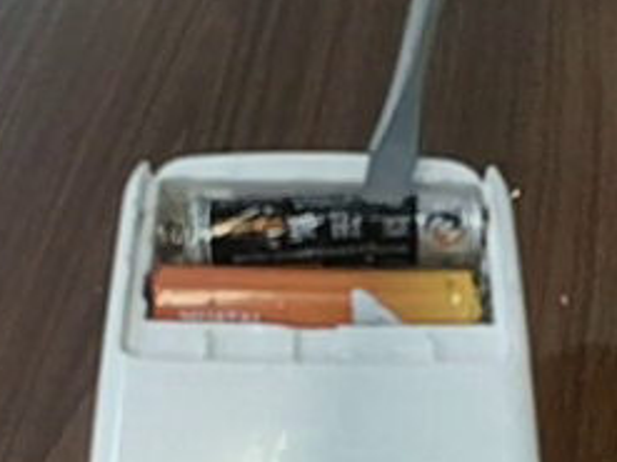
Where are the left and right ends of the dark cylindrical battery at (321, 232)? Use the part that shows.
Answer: (158, 230) and (483, 232)
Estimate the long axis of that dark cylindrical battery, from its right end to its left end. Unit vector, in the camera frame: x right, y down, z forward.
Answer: [-1.00, -0.01, 0.01]
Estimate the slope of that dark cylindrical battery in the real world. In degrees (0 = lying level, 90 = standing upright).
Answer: 32 degrees
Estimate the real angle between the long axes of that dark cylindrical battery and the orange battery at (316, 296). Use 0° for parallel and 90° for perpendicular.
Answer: 2 degrees
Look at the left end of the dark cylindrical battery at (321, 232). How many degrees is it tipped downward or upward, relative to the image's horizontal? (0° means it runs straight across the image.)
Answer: 0 degrees
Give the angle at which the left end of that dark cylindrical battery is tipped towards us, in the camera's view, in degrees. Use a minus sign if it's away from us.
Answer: 0
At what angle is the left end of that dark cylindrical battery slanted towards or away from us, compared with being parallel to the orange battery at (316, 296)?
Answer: towards us by 1 degree
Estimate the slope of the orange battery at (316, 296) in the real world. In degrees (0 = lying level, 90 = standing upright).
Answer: 33 degrees
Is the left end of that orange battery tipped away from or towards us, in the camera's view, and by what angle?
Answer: away from us by 1 degree
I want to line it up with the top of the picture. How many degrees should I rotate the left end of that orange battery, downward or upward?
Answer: turn it downward by 2 degrees
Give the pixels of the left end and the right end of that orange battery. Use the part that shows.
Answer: (151, 289) and (481, 300)
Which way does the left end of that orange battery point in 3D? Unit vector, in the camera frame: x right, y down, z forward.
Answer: [-1.00, -0.03, 0.03]
